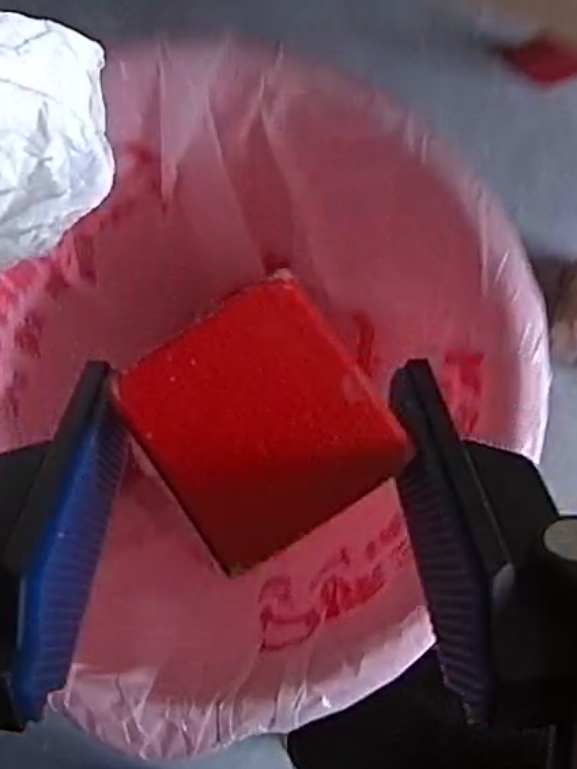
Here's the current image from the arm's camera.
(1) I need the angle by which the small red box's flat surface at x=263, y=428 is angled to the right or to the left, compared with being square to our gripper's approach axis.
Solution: left by 2 deg
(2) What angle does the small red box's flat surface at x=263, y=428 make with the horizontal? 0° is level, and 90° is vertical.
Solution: 4 deg
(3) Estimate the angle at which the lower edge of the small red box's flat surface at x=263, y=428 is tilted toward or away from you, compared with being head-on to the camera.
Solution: toward by 4 deg
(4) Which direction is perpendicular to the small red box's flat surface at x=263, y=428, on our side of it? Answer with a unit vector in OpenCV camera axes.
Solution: [0.01, -0.11, -0.99]
